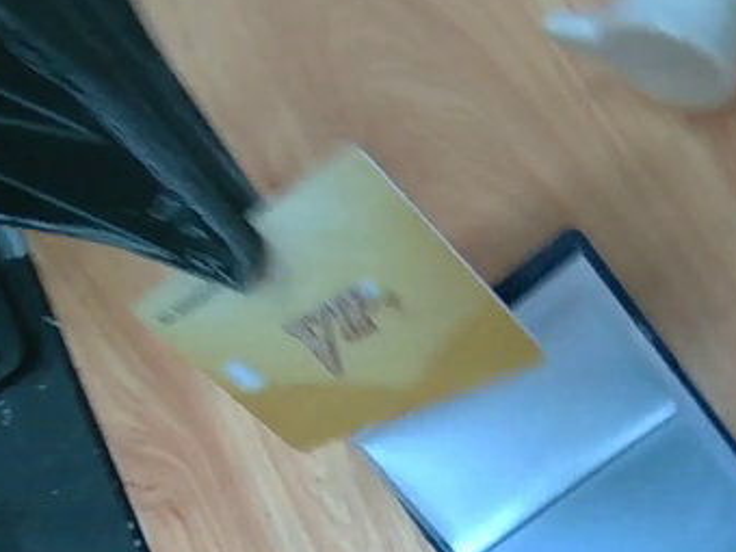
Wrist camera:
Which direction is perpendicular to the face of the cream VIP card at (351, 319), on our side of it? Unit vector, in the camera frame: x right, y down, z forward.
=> x=-0.33, y=0.59, z=-0.73
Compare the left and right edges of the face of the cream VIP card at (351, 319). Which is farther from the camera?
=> the left edge
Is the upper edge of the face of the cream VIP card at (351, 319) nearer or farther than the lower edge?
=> nearer
